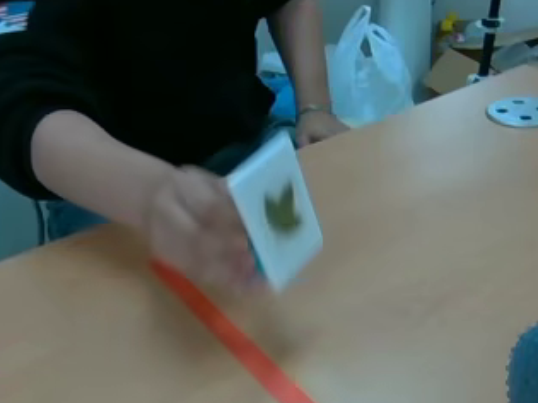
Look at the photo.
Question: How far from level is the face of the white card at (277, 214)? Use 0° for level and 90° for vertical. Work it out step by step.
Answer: Normal (right, down, forward): x=0.75, y=0.00, z=-0.66
Up: x=-0.06, y=-0.86, z=-0.50
Result: 73 degrees

